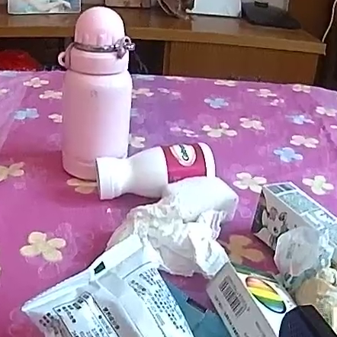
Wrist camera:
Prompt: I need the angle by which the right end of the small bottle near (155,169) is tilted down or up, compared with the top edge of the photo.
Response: 14 degrees up

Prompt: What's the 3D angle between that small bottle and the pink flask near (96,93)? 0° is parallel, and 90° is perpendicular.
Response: 70 degrees

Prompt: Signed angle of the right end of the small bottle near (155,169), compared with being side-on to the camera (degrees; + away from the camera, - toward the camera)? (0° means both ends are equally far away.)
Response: 5

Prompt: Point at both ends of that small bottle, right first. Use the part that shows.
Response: (213,154) and (97,184)

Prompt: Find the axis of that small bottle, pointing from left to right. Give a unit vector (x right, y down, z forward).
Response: (0.96, -0.25, 0.11)

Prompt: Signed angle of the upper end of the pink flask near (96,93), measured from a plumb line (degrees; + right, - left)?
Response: 4

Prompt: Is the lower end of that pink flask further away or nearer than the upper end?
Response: Further away

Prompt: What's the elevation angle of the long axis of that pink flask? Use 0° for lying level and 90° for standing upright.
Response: 82 degrees

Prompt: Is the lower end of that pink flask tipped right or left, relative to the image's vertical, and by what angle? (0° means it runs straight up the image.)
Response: 6 degrees left

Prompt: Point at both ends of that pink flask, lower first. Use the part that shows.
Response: (88,179) and (104,6)

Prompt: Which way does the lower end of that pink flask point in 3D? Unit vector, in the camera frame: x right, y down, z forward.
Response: (-0.15, 0.92, 0.35)

